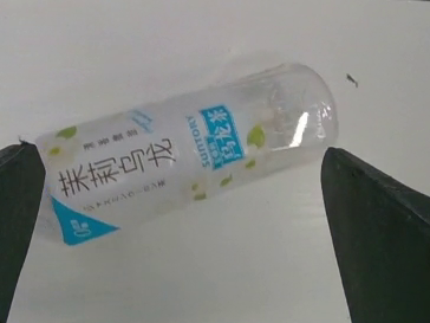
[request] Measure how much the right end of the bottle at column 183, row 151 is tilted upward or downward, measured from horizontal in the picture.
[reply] up by 20 degrees
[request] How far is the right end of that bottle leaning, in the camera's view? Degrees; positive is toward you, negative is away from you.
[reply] -20
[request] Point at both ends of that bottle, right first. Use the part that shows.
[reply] column 332, row 98 and column 30, row 205
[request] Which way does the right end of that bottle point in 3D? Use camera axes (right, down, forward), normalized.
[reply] (0.87, -0.33, 0.36)
